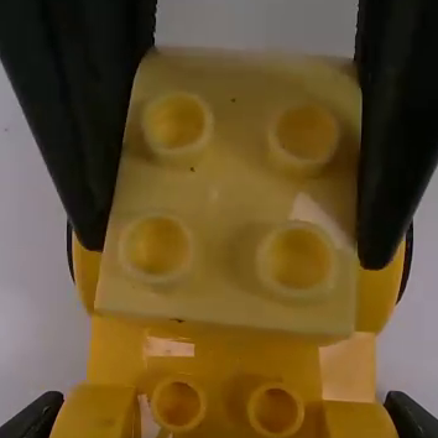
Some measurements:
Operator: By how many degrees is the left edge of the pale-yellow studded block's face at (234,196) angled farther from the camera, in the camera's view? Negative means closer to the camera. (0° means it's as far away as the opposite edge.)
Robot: 2
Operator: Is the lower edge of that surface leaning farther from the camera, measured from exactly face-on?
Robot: No
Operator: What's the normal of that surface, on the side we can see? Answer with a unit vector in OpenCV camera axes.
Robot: [-0.06, -0.15, -0.99]
